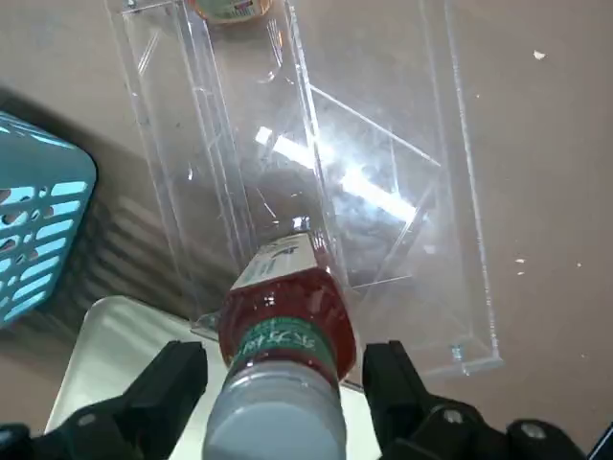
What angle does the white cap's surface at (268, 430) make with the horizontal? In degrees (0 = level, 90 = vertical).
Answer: 5 deg
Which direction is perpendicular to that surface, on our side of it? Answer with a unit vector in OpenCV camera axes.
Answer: x=-0.02, y=0.06, z=-1.00
